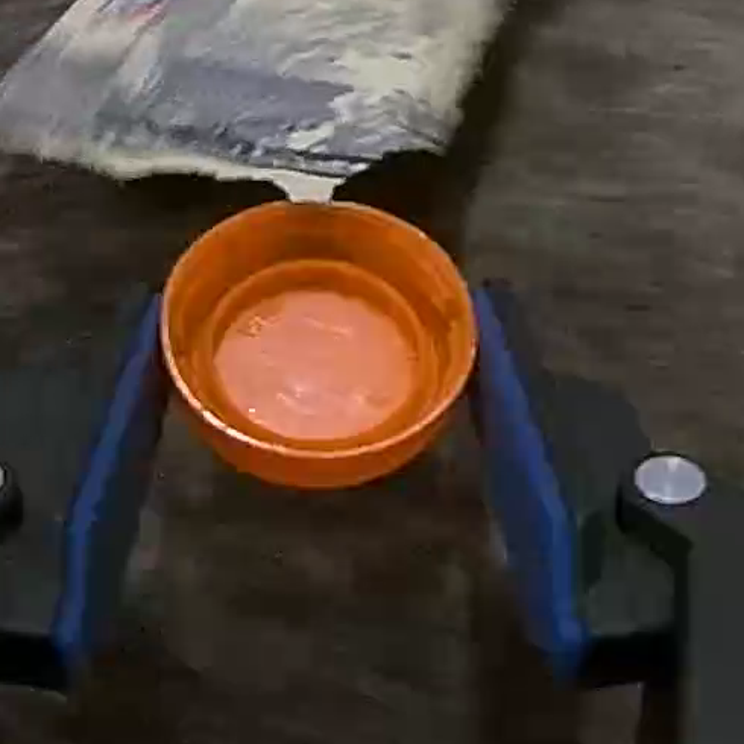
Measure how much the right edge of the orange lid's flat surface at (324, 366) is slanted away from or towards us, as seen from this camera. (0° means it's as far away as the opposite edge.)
3 degrees towards

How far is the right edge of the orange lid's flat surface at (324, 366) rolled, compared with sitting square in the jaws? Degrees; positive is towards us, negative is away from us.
4

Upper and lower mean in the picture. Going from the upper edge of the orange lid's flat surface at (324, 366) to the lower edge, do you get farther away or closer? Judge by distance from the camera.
Closer

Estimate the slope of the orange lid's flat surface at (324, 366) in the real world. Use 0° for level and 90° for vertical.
6 degrees

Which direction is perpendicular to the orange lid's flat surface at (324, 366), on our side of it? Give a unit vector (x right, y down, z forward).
[-0.01, -0.37, -0.93]

